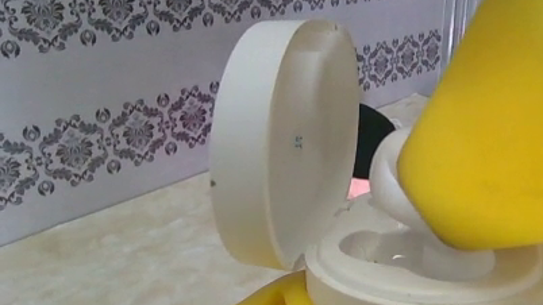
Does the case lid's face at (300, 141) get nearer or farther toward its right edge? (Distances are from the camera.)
Farther
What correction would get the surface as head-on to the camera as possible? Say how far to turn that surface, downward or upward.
Turn it 5 deg up
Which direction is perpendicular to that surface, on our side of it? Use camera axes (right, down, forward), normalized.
x=0.93, y=0.03, z=-0.36
